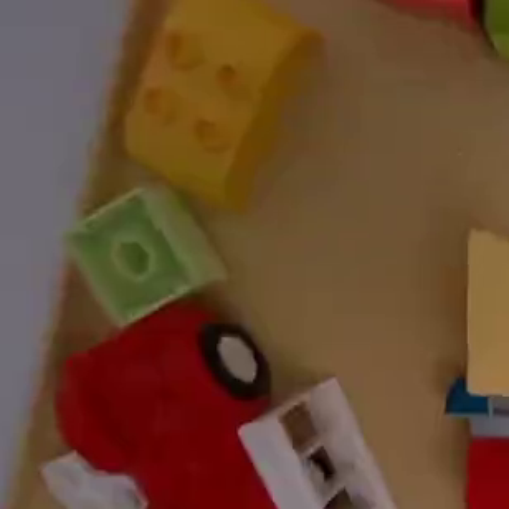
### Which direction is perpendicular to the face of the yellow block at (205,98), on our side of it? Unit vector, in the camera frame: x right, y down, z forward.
x=-0.38, y=0.10, z=-0.92

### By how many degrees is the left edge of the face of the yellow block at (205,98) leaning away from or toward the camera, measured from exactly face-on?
away from the camera by 25°

